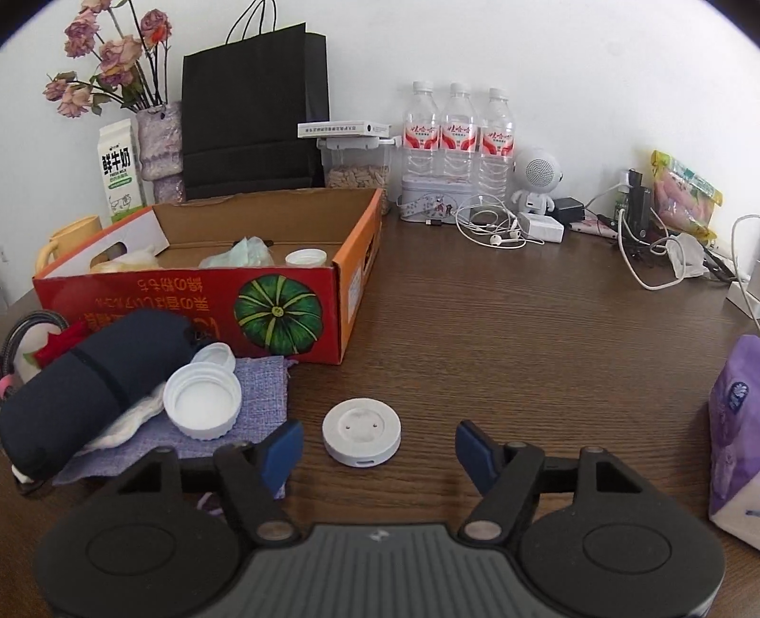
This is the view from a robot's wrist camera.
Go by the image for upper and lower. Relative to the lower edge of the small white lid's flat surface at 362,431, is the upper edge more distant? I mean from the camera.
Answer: yes
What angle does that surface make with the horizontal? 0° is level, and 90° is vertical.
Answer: 1°
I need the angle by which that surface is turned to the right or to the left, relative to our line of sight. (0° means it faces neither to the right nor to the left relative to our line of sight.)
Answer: 2° to the left
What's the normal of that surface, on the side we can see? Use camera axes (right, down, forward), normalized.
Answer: x=0.00, y=-0.85, z=-0.53
